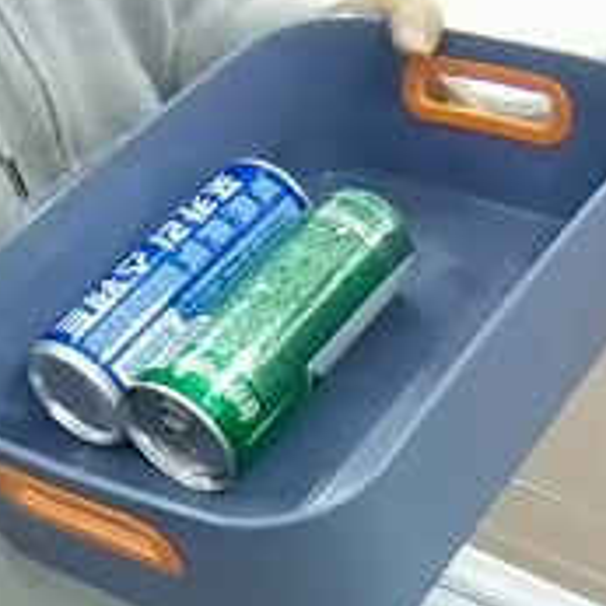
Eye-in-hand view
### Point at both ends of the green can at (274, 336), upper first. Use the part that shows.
(394, 208) and (159, 467)

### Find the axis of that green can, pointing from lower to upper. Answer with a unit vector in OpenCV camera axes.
[0.55, -0.61, 0.57]

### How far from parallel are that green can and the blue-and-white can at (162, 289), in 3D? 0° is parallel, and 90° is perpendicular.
2 deg

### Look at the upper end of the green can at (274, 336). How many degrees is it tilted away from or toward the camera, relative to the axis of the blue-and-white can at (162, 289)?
2 deg toward

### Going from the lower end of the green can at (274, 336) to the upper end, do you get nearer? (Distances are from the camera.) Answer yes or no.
no

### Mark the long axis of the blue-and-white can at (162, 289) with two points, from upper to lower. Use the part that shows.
(283, 171) and (45, 412)

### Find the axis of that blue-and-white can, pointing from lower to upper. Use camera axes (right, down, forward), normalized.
[0.53, -0.60, 0.60]

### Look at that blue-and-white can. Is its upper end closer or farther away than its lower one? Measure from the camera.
farther away

